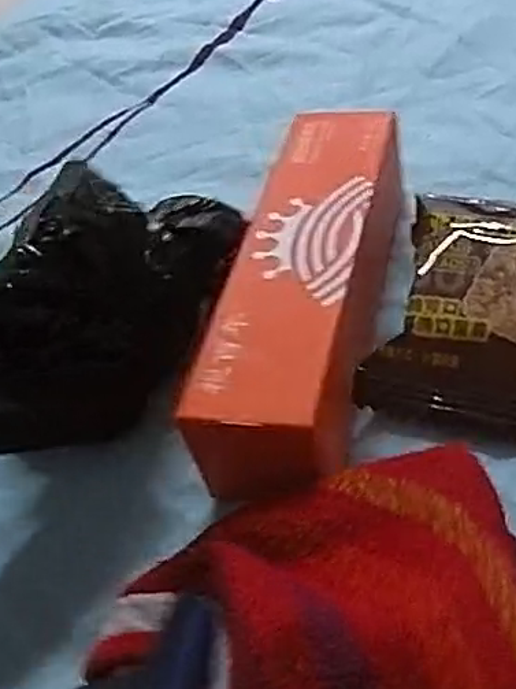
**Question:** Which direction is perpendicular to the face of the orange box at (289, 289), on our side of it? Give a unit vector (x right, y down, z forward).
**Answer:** (-0.20, -0.67, -0.72)

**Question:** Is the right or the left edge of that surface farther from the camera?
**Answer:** left

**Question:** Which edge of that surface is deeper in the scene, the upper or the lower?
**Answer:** upper

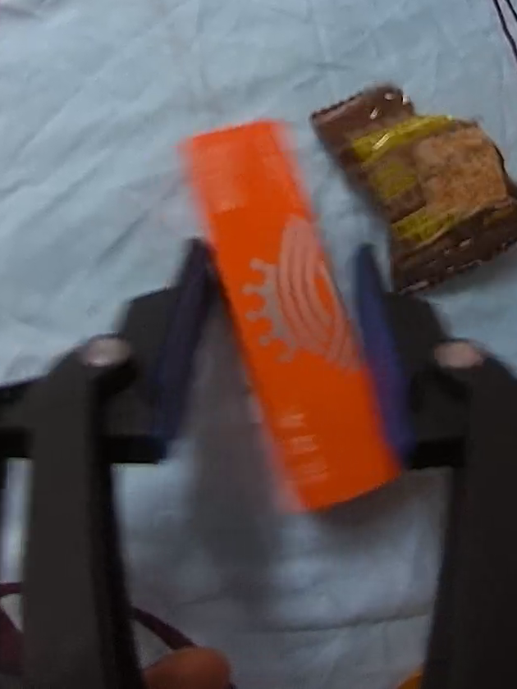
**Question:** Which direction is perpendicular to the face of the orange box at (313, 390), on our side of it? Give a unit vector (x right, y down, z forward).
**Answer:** (-0.02, -0.14, -0.99)

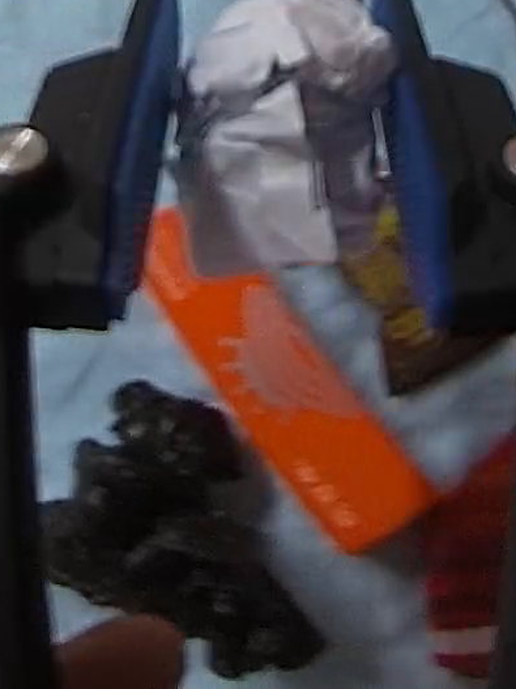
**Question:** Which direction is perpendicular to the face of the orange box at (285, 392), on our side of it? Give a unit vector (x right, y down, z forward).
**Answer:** (-0.01, -0.10, -0.99)

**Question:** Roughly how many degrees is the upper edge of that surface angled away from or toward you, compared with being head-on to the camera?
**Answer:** away by 2 deg

